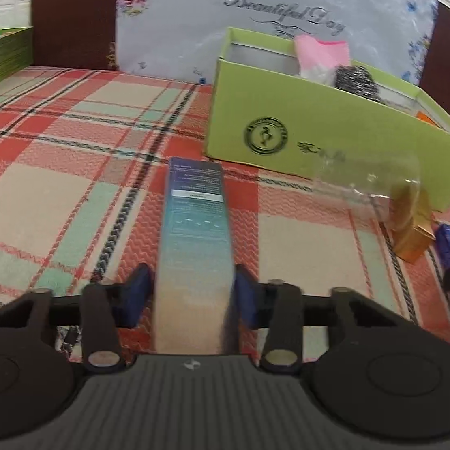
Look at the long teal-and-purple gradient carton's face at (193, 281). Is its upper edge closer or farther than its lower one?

farther

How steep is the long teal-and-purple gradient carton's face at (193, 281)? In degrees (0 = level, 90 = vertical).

4°

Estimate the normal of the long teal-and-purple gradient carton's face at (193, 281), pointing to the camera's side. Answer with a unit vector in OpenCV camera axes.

x=0.13, y=-0.71, z=-0.70

